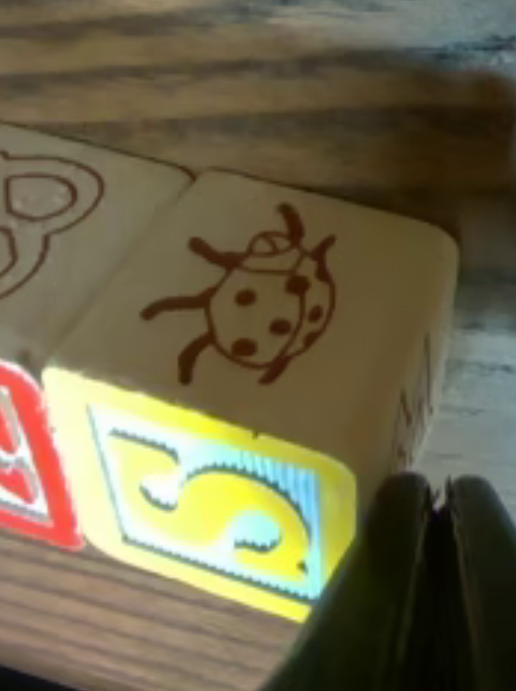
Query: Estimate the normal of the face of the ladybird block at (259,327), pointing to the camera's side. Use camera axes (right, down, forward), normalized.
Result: (-0.03, -0.66, -0.75)
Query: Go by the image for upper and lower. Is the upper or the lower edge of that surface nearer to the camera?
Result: The lower edge
